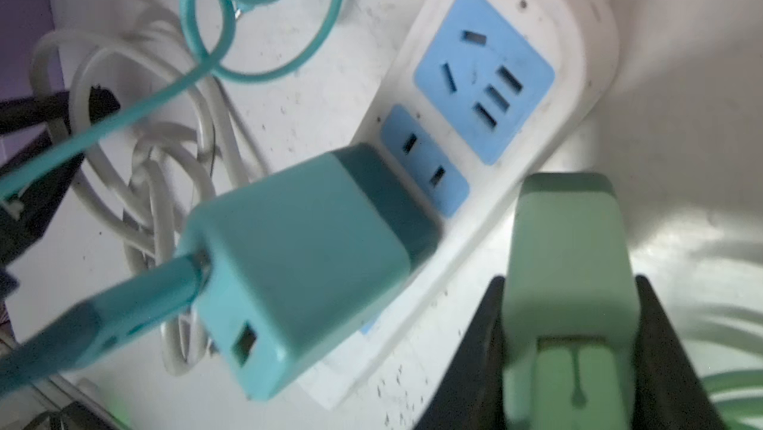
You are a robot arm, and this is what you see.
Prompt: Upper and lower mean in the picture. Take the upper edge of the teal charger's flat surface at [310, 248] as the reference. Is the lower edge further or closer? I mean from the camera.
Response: closer

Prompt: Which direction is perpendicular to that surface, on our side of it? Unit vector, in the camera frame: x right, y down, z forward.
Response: (0.08, -0.46, -0.88)

